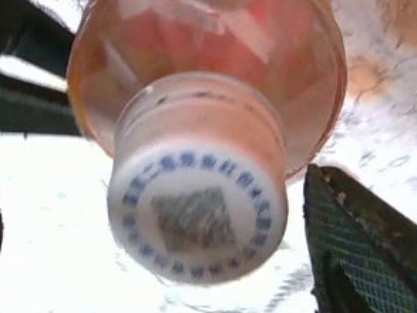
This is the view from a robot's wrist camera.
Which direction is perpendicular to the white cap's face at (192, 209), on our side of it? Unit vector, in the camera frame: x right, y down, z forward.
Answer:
(0.03, 0.57, -0.82)
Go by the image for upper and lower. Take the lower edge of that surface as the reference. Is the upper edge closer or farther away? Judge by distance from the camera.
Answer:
closer
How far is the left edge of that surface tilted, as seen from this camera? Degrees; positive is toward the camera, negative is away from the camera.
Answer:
0
